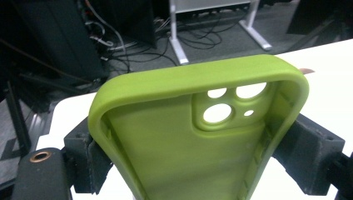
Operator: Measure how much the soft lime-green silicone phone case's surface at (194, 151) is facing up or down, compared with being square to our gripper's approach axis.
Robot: Down by 18 degrees
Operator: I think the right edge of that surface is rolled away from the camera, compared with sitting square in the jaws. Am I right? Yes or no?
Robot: Yes
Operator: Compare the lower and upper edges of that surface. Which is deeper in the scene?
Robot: Lower
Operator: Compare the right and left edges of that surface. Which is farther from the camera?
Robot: Right
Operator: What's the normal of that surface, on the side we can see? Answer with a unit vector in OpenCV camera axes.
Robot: (0.15, 0.58, -0.80)
